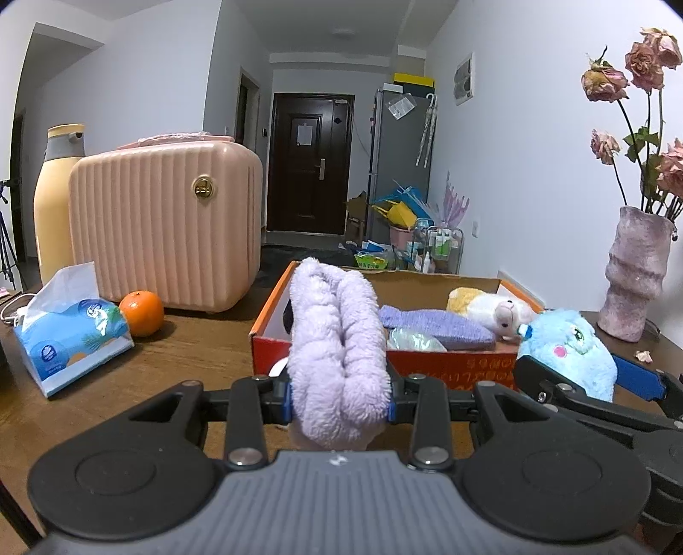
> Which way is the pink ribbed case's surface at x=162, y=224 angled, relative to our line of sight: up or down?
Down
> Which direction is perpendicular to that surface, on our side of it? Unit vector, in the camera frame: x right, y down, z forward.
x=0.03, y=0.32, z=-0.95
